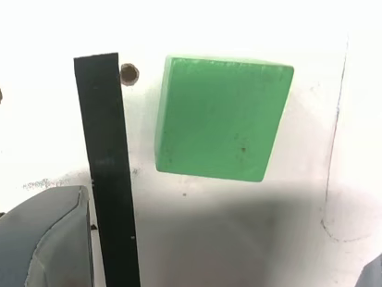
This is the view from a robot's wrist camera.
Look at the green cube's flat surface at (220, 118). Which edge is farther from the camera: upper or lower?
the lower edge
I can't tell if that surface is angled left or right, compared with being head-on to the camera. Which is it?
right
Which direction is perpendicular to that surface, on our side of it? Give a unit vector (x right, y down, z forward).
[0.12, 0.25, -0.96]
